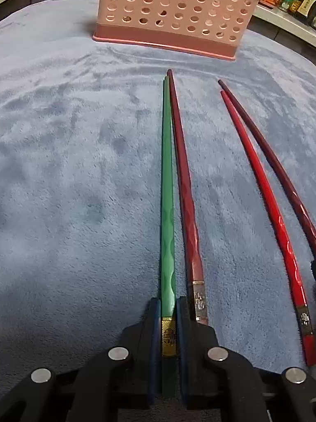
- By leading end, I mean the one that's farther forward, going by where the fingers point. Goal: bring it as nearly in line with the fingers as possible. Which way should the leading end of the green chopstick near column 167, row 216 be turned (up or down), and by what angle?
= turn it 50 deg down
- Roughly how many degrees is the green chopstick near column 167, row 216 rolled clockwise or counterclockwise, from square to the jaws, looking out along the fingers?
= 0 deg
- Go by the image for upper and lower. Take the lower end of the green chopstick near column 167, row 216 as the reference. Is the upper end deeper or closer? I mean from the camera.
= deeper
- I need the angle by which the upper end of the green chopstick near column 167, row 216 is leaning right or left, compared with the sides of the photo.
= 0 deg
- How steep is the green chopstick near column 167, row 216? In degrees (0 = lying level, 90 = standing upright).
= 1 deg
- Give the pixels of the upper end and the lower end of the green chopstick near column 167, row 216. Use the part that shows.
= column 166, row 77 and column 168, row 356
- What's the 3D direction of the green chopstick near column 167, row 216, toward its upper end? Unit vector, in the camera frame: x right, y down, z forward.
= [0.01, -0.86, 0.51]
